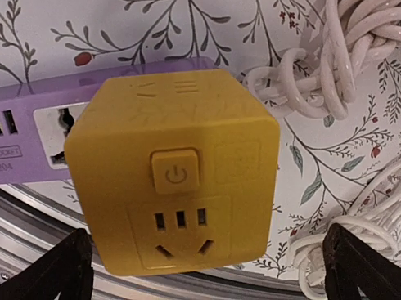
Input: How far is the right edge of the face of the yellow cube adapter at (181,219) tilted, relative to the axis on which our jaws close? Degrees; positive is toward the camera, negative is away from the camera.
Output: -9
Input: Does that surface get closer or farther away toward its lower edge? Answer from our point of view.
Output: Farther away
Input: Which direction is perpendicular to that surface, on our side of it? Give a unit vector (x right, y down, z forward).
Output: x=0.15, y=0.47, z=-0.87
